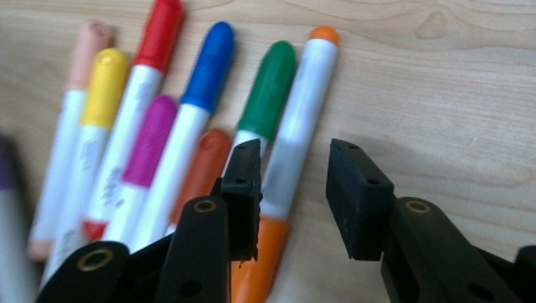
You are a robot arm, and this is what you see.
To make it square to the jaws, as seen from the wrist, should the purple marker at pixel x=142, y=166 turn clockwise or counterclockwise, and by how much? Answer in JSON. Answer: {"turn": "CCW", "degrees": 17}
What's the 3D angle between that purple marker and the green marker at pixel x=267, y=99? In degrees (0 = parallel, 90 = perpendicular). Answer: 4°
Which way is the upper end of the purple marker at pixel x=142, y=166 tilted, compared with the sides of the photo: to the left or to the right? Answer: Right
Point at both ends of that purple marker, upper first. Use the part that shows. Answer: x=166, y=96 and x=116, y=243
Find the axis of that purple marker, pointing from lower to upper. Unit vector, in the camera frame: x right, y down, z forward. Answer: x=0.27, y=-0.95, z=0.13
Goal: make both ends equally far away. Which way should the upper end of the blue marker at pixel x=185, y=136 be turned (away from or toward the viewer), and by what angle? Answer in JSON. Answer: {"turn": "toward", "degrees": 5}
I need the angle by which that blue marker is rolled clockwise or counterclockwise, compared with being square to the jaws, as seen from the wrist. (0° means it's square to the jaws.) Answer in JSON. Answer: {"direction": "CW", "degrees": 21}
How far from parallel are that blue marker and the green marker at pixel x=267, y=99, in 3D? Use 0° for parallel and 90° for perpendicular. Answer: 2°
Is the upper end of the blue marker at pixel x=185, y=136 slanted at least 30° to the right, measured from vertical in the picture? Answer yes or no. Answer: No
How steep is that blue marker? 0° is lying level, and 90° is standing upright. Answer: 1°
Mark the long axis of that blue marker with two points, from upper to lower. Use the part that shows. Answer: x=229, y=24 and x=139, y=253
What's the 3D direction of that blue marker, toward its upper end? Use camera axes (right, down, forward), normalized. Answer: x=0.33, y=-0.94, z=0.13
